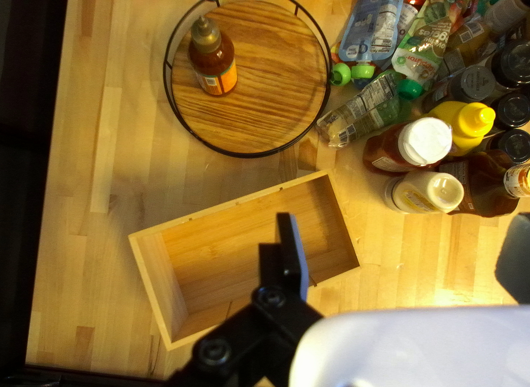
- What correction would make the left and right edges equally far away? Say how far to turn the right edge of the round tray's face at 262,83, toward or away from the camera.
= 0 degrees
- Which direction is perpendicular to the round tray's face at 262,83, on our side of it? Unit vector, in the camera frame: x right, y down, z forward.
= x=0.01, y=-0.03, z=-1.00
